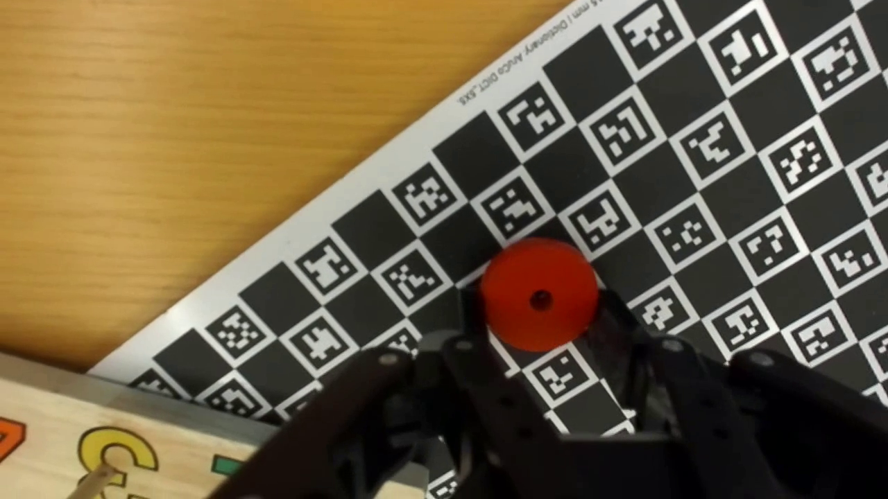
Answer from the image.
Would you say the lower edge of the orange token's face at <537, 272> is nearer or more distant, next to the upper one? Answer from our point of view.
more distant
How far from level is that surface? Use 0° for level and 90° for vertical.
2 deg
